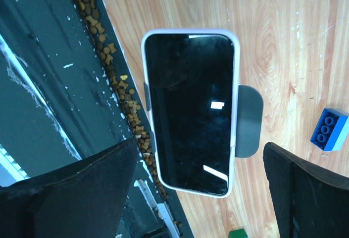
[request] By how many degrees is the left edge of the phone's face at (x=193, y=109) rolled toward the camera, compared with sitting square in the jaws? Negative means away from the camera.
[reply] -13
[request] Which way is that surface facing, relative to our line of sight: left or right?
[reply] left
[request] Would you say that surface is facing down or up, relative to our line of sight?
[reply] down
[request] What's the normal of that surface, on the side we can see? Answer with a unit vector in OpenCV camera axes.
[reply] x=-0.37, y=0.41, z=-0.83
